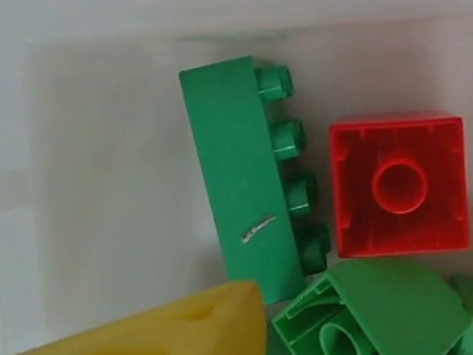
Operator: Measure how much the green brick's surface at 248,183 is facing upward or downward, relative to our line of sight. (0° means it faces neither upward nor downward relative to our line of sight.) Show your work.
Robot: Normal (right, down, forward): (-0.18, 0.16, -0.97)
Result: 10° down
